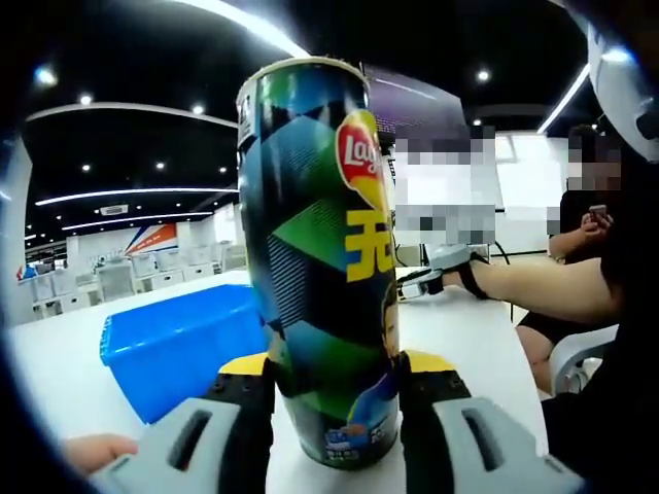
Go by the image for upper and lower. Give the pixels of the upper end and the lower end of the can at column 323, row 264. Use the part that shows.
column 299, row 58 and column 358, row 468
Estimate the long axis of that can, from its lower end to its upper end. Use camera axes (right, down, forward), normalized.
x=-0.14, y=-0.99, z=-0.05
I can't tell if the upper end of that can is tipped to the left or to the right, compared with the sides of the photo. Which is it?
to the left
